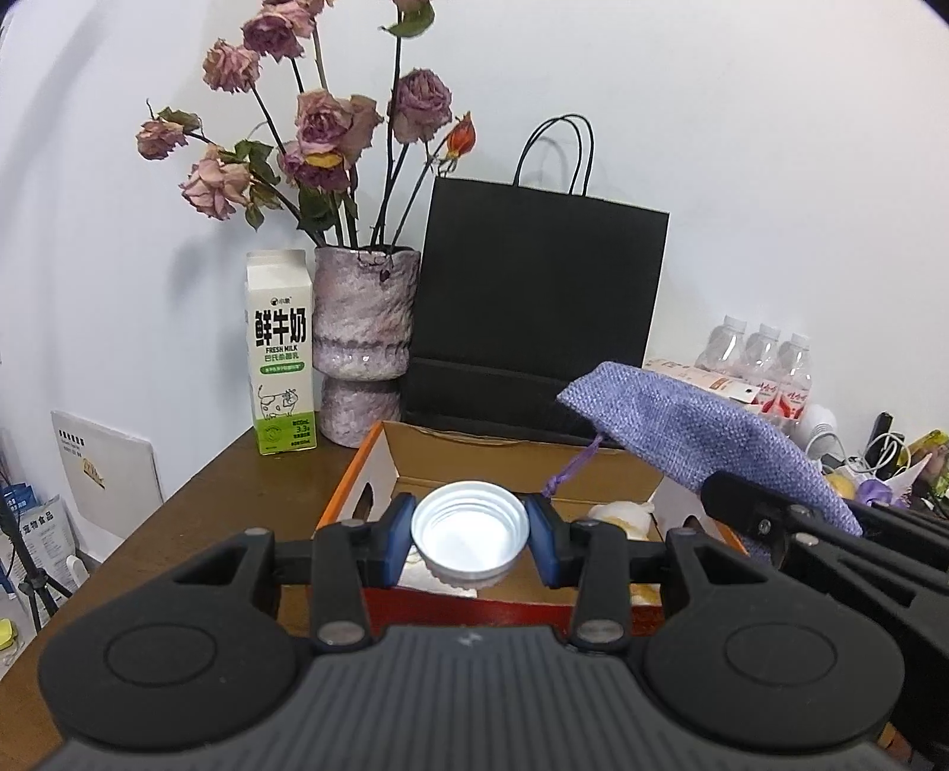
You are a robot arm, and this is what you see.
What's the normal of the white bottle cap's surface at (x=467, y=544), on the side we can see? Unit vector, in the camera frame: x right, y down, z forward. x=0.03, y=-0.72, z=-0.69
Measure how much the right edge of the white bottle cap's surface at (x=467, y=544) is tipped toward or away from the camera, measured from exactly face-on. Away by 1 deg
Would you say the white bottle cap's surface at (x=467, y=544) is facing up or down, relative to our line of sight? Up
